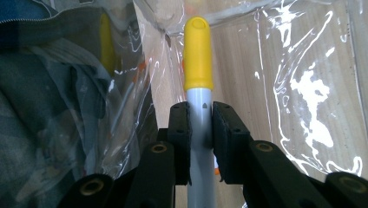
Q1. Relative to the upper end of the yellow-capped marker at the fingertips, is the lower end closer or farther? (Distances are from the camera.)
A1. closer

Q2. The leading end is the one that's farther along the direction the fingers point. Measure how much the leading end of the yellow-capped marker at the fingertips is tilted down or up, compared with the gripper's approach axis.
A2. 61° up

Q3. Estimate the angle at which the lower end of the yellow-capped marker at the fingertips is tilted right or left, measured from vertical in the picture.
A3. 3° right

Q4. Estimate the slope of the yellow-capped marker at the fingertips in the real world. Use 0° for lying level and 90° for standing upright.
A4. 14°

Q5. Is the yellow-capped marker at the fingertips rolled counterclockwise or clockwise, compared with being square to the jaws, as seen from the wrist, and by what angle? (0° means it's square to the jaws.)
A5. 2° counterclockwise

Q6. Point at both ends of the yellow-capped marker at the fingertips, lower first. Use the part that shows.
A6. (200, 90) and (196, 16)

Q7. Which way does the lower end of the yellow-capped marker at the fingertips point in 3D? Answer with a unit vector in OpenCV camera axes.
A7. [0.03, 0.98, -0.19]

